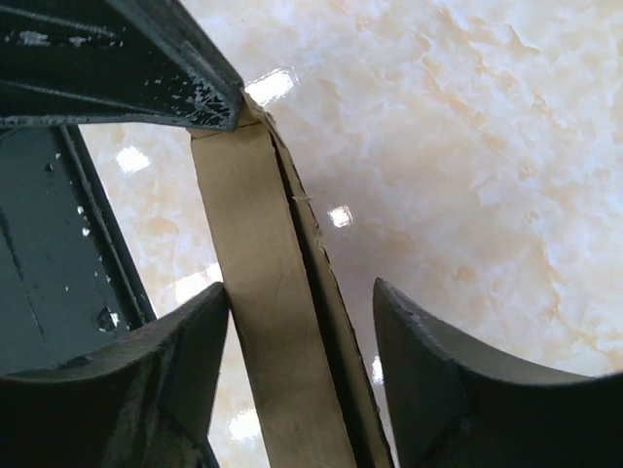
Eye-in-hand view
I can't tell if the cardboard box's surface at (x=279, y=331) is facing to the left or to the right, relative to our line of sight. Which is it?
to the left

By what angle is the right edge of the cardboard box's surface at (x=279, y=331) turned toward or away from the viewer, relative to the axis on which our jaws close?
12° toward the viewer

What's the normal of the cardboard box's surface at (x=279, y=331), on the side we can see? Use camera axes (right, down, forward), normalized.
(-0.19, 0.01, -0.98)

